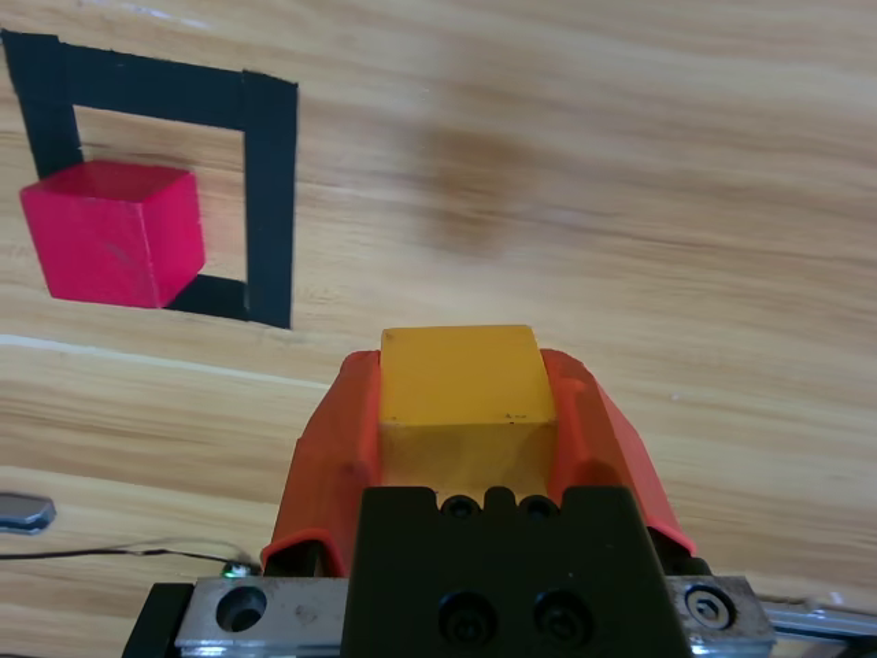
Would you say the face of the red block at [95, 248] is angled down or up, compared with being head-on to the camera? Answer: down
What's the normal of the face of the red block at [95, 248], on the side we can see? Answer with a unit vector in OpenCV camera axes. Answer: [-0.05, 0.50, -0.87]
